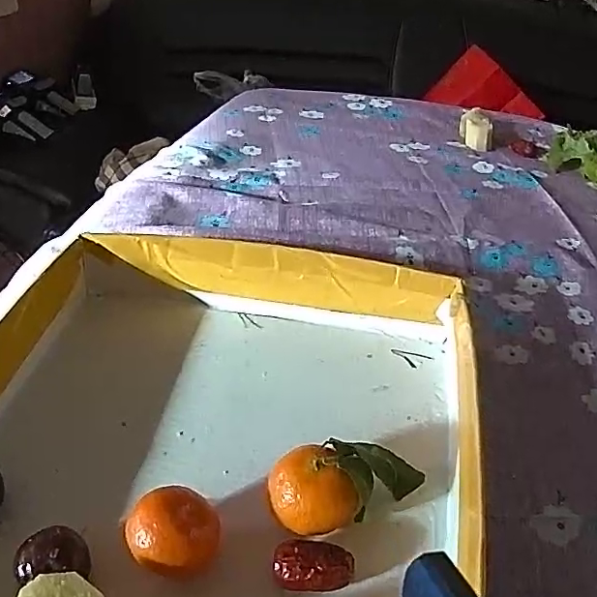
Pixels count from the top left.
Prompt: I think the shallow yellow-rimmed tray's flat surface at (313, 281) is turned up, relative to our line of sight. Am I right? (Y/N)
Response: N

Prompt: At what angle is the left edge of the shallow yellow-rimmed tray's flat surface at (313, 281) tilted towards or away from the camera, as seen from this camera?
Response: 9° away from the camera

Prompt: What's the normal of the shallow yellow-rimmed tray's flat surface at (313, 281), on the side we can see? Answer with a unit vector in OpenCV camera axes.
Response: [-0.16, 0.38, -0.91]

